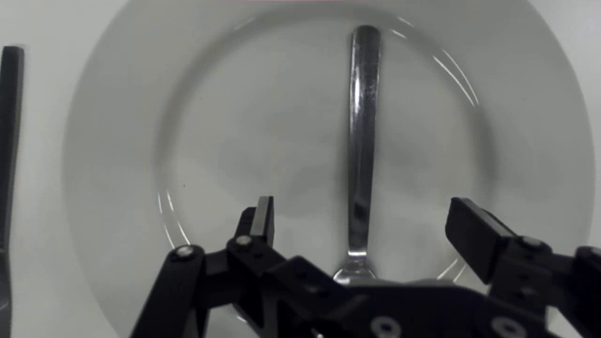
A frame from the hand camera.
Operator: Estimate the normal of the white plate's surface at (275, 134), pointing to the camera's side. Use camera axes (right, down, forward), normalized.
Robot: (0.00, -0.07, -1.00)
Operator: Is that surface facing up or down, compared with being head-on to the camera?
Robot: up
